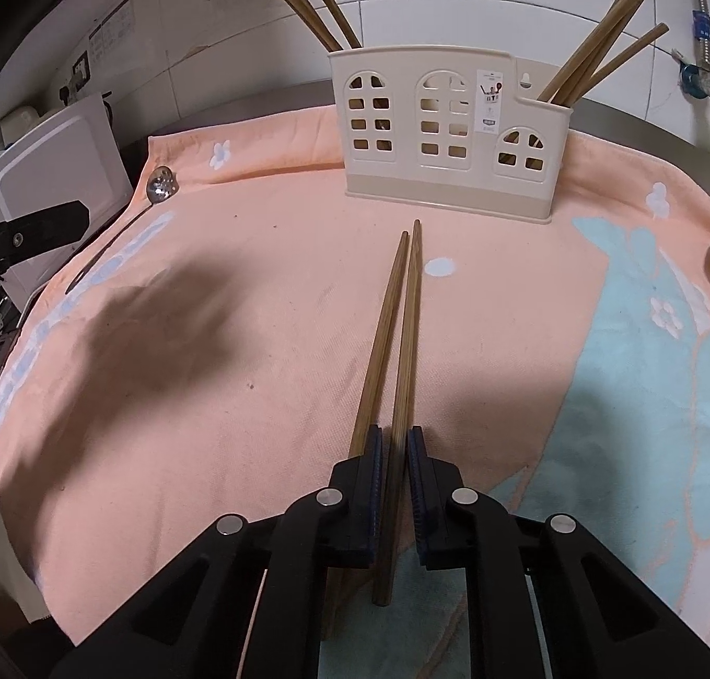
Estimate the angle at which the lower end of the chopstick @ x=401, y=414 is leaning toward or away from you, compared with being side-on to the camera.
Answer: 42 degrees toward
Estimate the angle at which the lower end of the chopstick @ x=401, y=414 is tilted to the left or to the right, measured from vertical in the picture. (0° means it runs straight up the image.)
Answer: 6 degrees left
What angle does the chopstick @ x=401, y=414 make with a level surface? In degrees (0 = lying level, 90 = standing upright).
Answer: 1 degree
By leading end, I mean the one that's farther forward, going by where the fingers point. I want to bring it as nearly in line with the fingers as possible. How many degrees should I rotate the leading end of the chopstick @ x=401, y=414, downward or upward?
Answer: turn it 37 degrees down
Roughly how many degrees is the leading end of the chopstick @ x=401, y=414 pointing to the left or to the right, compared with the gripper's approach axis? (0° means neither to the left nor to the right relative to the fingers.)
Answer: 7 degrees right
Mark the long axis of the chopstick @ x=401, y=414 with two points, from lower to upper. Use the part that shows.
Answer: x=380, y=605 and x=418, y=220
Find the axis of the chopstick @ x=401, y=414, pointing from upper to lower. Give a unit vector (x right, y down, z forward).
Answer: [-0.17, 0.75, -0.64]
